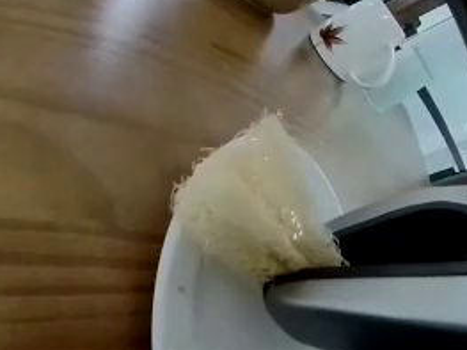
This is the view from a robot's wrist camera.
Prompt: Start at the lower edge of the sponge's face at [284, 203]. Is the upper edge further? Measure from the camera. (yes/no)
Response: yes

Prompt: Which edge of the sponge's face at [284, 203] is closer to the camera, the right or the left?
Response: the left edge

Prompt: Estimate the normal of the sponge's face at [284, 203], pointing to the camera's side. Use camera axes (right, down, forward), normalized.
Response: [0.19, -0.26, -0.95]

